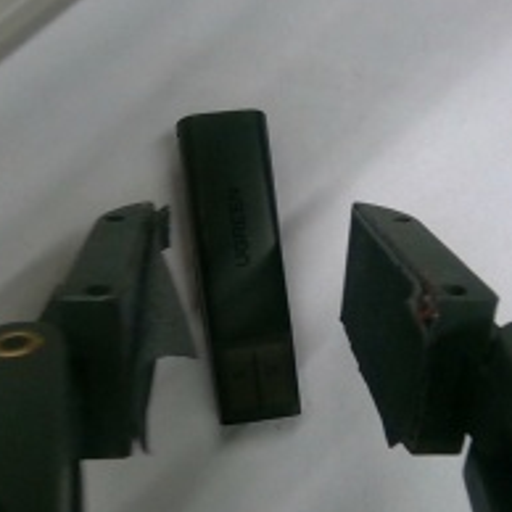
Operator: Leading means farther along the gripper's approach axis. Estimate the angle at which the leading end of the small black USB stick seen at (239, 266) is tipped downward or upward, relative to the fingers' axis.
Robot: 68° up.
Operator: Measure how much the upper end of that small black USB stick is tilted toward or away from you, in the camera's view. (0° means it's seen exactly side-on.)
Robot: 6° away.
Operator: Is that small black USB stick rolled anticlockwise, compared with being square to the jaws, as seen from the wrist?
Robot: Yes.
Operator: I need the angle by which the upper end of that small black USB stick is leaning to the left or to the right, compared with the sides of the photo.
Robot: 8° left.
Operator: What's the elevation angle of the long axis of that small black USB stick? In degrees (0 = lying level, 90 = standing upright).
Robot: 3°.
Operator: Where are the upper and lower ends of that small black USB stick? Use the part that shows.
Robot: (218, 112) and (260, 419)
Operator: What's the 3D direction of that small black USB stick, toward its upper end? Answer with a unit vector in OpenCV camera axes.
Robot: (-0.14, -0.98, 0.12)
